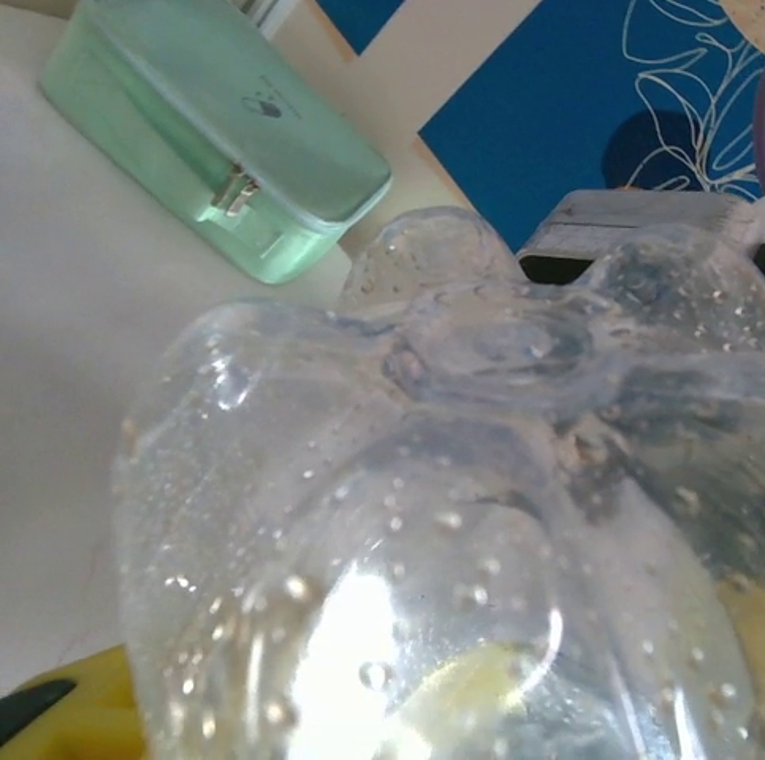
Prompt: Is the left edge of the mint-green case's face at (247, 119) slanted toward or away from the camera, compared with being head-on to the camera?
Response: Toward.

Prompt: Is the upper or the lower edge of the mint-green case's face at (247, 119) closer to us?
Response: Lower.

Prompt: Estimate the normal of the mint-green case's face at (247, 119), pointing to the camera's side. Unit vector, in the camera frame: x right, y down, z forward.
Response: (0.61, -0.53, -0.59)

